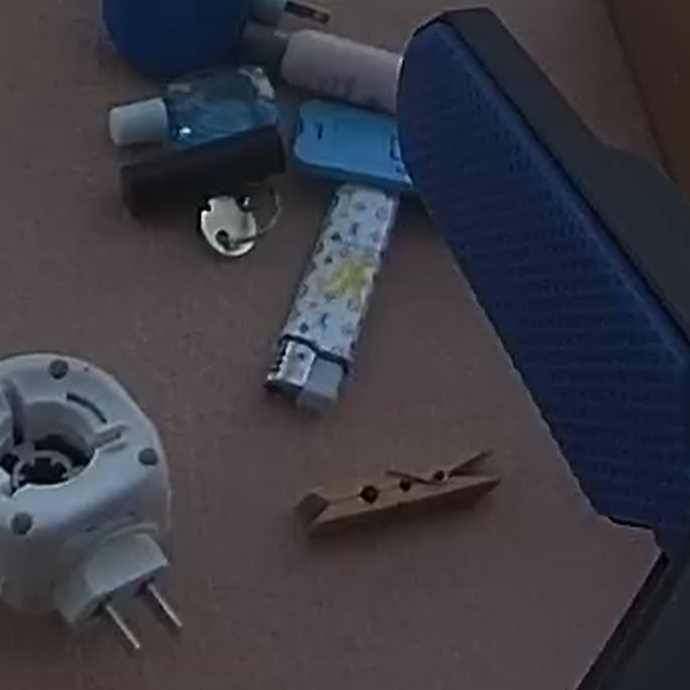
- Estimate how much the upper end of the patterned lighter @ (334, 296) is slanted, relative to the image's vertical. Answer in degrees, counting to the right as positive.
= 18
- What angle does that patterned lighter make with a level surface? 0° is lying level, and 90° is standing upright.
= 0 degrees.
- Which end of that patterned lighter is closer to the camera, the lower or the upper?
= Lower.
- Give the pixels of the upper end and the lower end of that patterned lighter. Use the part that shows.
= (369, 184) and (295, 407)
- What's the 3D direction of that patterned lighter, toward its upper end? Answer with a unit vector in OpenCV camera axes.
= (0.24, -0.84, 0.49)
